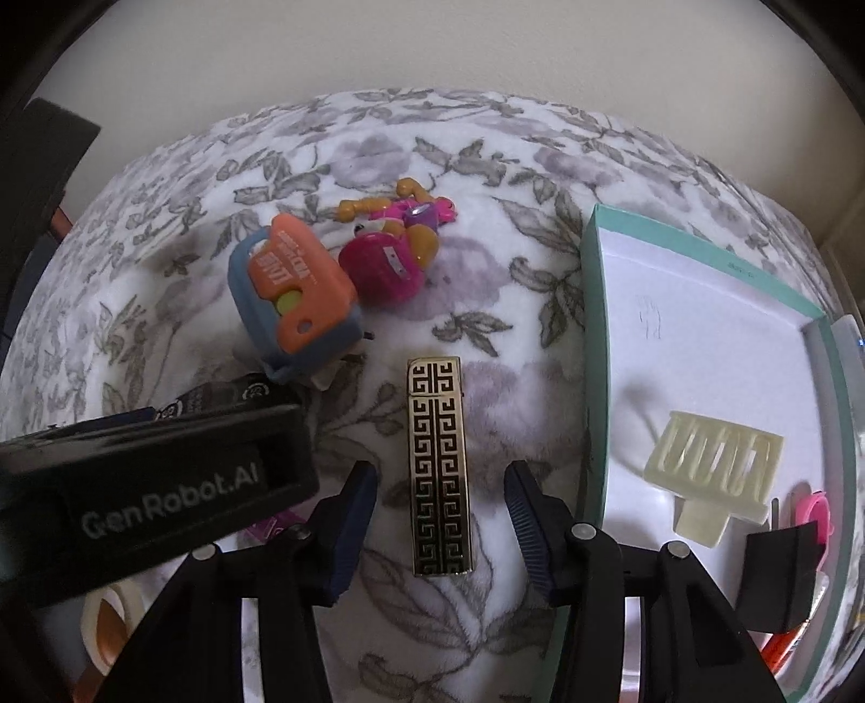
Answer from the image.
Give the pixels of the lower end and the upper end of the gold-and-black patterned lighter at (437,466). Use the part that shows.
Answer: (442,574) and (431,357)
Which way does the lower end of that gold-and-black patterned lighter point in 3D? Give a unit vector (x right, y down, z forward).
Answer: x=0.04, y=0.89, z=-0.45
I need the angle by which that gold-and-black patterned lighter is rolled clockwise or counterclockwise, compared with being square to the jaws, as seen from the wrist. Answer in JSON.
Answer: {"direction": "CCW", "degrees": 4}
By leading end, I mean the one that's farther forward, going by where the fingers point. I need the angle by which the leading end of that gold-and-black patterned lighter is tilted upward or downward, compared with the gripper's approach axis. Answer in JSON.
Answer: {"direction": "up", "degrees": 54}
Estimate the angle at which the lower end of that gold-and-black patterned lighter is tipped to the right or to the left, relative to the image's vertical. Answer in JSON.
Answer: {"direction": "right", "degrees": 3}
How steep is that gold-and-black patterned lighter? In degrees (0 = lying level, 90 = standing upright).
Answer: 0 degrees
